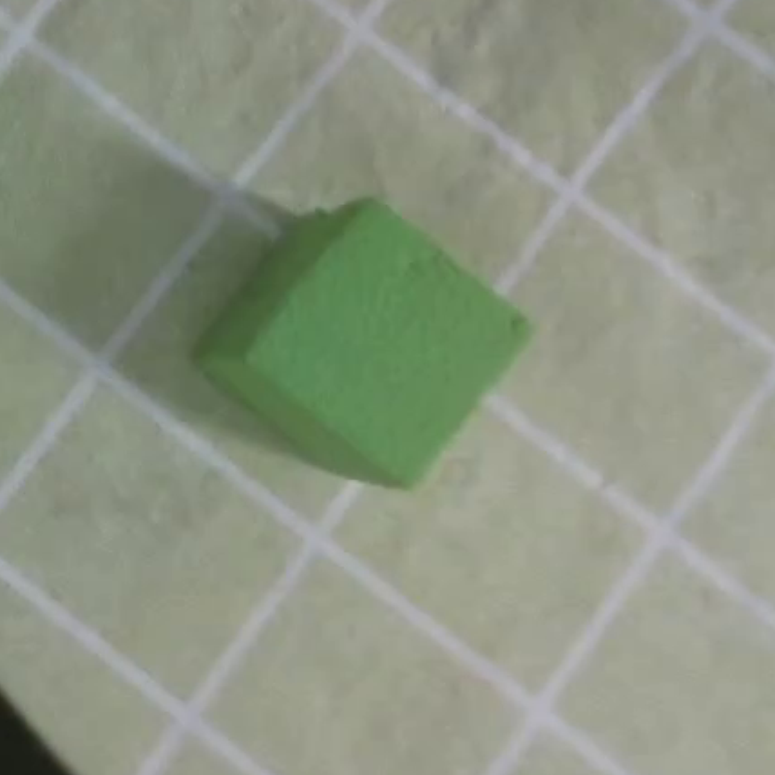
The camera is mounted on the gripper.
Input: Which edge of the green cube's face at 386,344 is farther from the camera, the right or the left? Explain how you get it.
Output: Normal (right, down, forward): (0.35, -0.02, -0.94)
Result: Right
